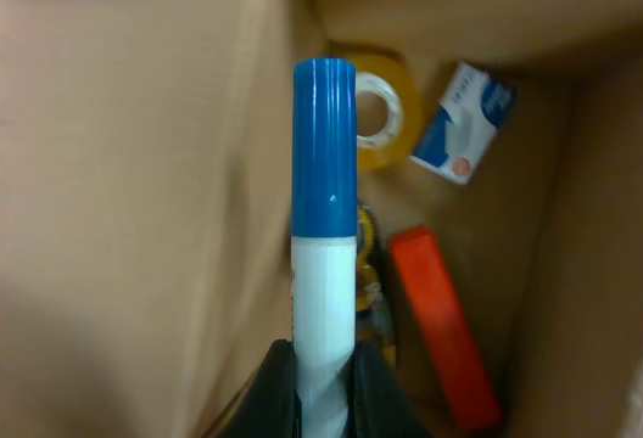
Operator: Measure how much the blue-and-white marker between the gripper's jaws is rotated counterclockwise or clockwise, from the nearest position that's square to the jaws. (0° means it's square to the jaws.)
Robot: 0°
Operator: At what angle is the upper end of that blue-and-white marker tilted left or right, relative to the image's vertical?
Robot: right by 1°
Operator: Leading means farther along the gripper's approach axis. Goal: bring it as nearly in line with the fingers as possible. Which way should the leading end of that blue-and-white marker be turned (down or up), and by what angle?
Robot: turn it down by 63°
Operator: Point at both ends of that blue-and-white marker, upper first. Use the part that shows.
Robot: <326, 59> and <320, 437>
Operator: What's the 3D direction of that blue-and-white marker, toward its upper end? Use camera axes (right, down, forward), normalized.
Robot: x=0.01, y=-1.00, z=0.02
